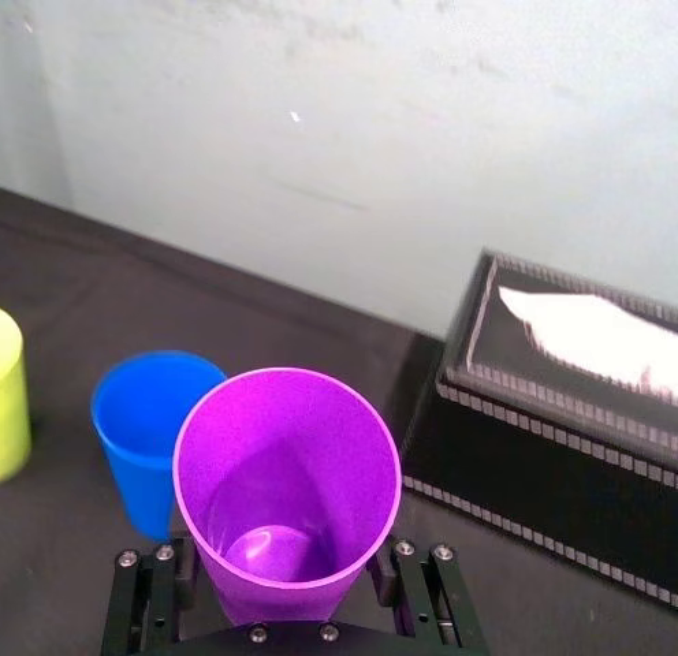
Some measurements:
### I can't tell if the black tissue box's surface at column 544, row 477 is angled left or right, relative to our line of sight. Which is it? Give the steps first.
Normal (right, down, forward): x=-0.33, y=0.56, z=-0.76
Result: Left.

